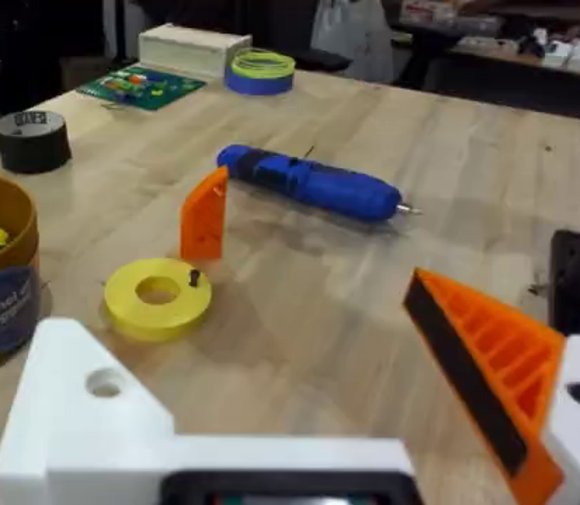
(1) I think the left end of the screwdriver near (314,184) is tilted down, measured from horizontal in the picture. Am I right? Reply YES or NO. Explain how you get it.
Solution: Ends: left (218,156); right (419,214)
Result: NO
